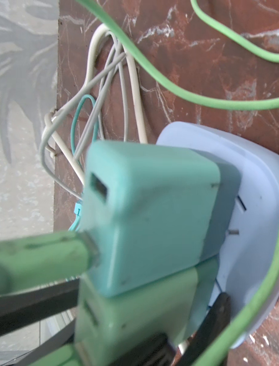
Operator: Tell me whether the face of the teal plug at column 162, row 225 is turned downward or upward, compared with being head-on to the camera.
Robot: Down.
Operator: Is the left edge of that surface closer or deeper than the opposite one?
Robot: Closer.
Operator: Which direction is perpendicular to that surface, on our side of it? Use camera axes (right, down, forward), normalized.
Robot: [0.39, 0.39, -0.83]
